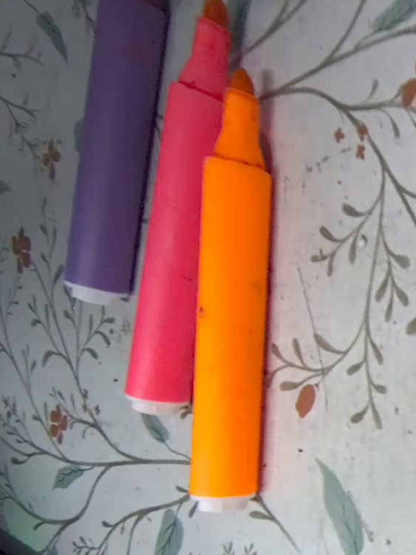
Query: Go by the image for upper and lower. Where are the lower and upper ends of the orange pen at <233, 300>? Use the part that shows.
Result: <223, 511> and <245, 71>
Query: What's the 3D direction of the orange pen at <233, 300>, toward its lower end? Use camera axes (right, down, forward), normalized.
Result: [-0.11, 0.99, -0.06]
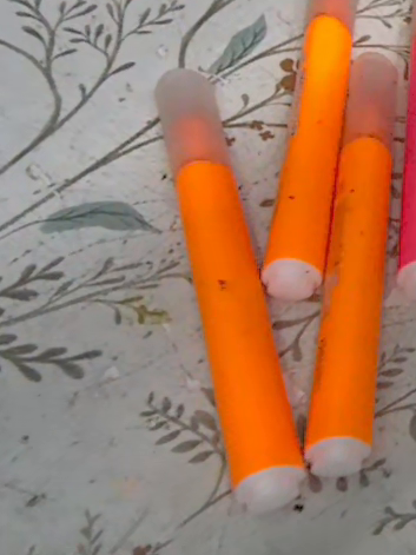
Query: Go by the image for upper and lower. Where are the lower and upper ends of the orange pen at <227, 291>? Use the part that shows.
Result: <274, 509> and <180, 69>
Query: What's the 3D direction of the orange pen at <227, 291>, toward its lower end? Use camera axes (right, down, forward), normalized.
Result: [0.17, 0.82, -0.55]
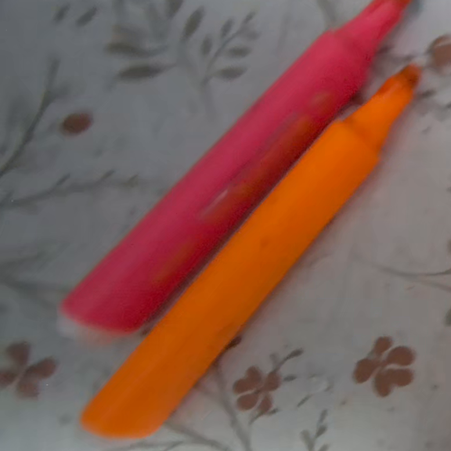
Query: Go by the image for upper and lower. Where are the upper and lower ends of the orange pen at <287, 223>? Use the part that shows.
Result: <416, 66> and <110, 438>
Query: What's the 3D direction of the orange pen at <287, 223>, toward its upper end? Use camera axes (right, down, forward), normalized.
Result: [0.56, -0.79, -0.24]
